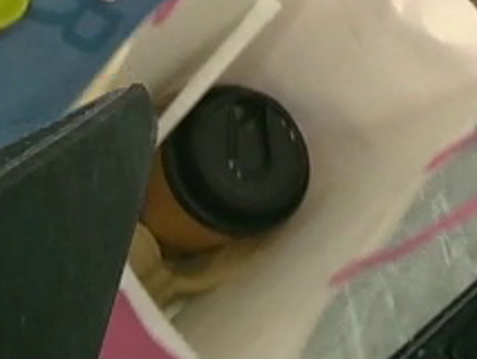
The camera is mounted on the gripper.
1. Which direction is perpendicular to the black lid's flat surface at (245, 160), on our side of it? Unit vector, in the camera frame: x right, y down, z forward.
x=0.41, y=-0.27, z=-0.87
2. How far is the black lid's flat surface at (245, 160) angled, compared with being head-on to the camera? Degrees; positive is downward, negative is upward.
-19
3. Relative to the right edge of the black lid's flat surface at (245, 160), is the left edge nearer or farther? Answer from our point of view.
nearer
